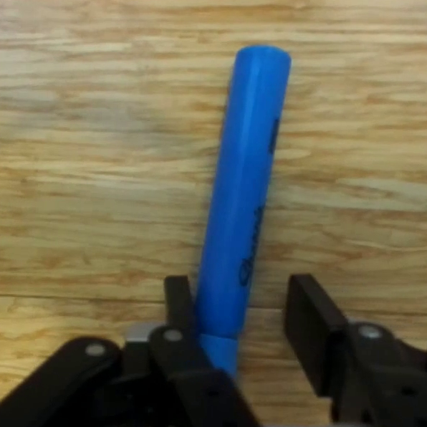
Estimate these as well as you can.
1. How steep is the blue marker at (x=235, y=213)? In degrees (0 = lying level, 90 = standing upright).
1 deg
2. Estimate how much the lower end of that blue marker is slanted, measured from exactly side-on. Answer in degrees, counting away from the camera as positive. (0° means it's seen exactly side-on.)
-10
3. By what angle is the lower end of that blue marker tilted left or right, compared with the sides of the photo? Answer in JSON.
{"direction": "left", "degrees": 9}
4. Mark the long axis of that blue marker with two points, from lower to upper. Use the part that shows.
(x=211, y=371) and (x=262, y=45)
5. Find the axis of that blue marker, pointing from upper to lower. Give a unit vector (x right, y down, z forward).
x=-0.15, y=0.98, z=-0.16
